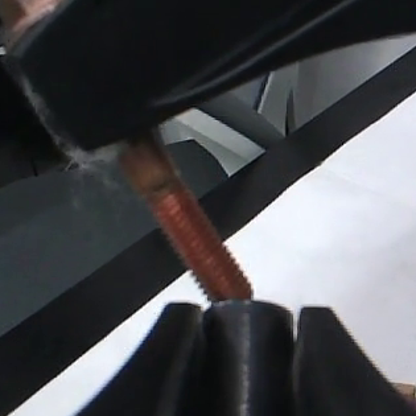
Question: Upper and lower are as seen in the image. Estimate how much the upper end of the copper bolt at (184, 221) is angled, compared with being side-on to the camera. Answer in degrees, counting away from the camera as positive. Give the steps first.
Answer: Ends: upper (132, 137); lower (236, 306)
Axis, lower to upper (right, down, forward): x=-0.51, y=-0.84, z=-0.20
Result: -12

